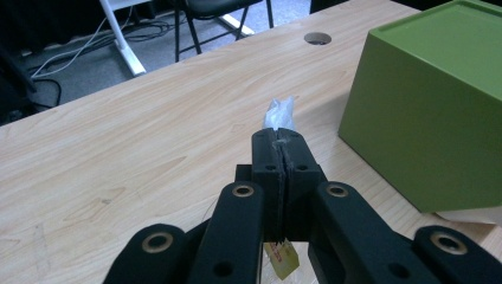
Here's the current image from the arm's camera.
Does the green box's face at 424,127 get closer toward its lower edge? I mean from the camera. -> no
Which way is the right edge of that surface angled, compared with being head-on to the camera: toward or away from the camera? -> toward
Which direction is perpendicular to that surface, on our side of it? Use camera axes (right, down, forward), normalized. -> [-0.87, 0.39, -0.30]
